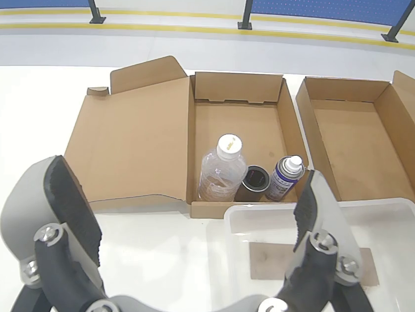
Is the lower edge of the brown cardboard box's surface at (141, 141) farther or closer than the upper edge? Closer
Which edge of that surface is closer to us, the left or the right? Right
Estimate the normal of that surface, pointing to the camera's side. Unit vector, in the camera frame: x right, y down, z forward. (-0.22, -0.53, -0.82)
